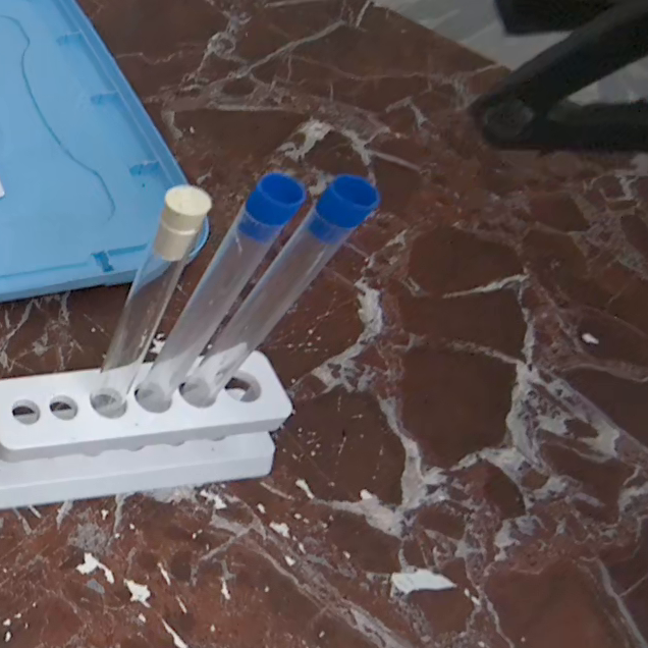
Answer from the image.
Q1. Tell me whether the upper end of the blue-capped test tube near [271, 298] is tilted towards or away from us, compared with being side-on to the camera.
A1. towards

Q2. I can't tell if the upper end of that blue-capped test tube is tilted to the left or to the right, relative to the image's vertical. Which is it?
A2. right

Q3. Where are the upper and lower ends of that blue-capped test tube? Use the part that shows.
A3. [364, 179] and [189, 402]

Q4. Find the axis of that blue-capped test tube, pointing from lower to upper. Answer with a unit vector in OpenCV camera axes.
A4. x=0.49, y=-0.61, z=-0.63

